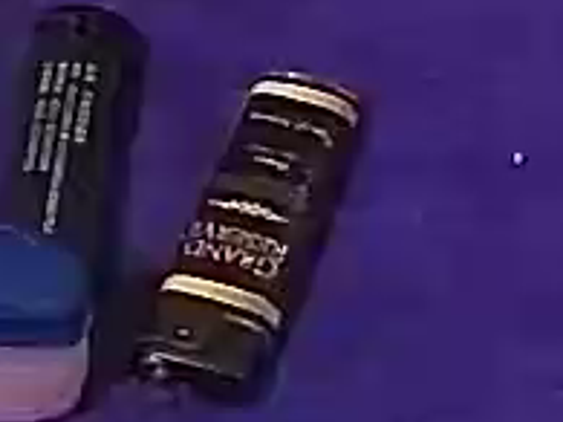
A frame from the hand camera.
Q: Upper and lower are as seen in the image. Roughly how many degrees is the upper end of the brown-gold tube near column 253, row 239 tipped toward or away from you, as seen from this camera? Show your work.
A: Ends: upper column 321, row 79; lower column 185, row 400
Axis, lower to upper (right, down, forward): [0.30, -0.71, 0.64]
Result: Away by 39 deg.
